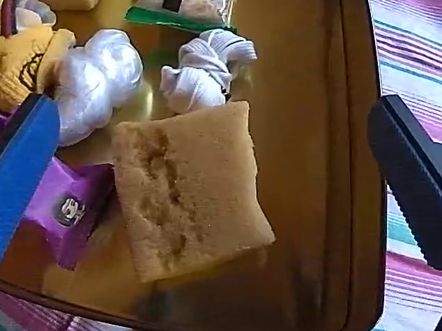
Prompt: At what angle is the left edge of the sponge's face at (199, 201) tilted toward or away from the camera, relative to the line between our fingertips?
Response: Away from the camera by 11 deg

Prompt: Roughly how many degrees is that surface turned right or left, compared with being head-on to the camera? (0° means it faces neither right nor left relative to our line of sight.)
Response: Left by 12 deg

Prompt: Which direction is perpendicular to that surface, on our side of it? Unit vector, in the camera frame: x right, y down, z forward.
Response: x=-0.16, y=-0.17, z=-0.97

